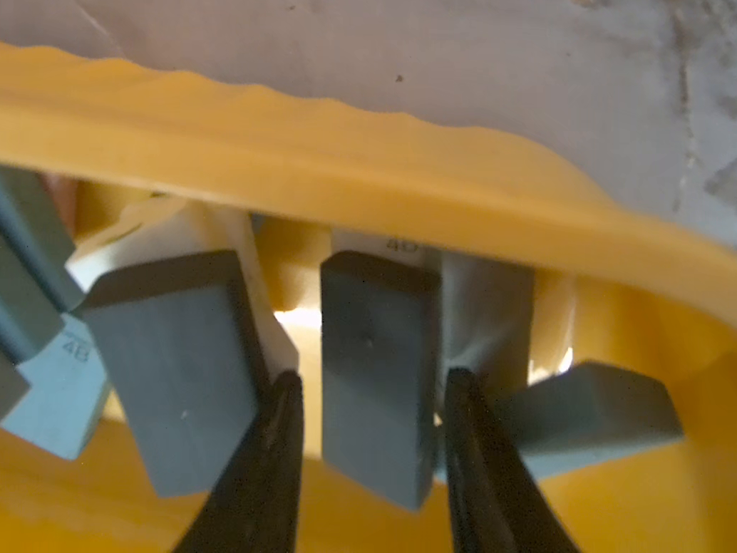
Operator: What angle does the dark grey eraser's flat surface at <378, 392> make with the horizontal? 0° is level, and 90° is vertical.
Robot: 16 degrees.
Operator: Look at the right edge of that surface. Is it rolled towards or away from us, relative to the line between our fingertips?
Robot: Towards.
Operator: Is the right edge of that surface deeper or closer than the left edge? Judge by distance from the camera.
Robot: Closer.
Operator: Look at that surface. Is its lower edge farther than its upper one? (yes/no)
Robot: Yes.
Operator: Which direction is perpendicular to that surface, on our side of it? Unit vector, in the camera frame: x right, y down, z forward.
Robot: x=-0.36, y=0.47, z=-0.81
